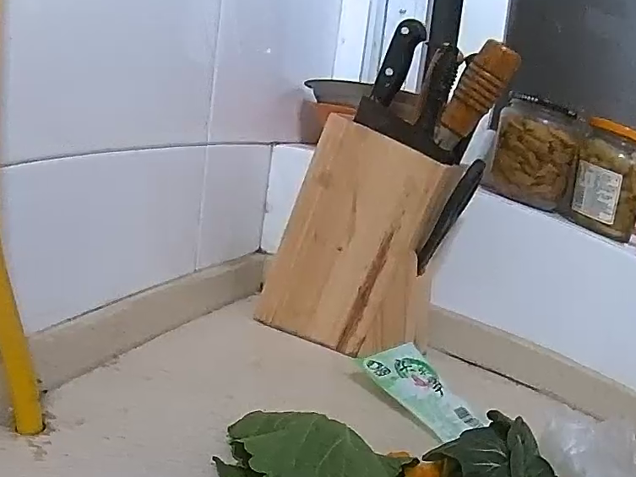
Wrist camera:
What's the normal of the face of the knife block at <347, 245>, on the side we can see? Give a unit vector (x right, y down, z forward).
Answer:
x=-0.43, y=0.12, z=-0.90
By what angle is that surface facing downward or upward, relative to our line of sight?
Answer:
Down by 8 deg.
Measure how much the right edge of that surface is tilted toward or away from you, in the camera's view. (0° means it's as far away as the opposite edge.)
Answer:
Toward by 23 deg.
